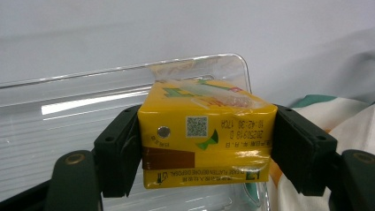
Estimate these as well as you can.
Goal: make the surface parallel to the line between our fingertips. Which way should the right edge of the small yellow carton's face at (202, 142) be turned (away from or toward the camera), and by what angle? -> turn it toward the camera by 3°
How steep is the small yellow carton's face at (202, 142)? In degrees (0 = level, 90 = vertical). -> 15°
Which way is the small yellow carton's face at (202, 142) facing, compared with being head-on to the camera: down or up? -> down
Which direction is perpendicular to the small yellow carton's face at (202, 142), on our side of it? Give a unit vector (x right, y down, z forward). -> x=0.05, y=0.24, z=-0.97
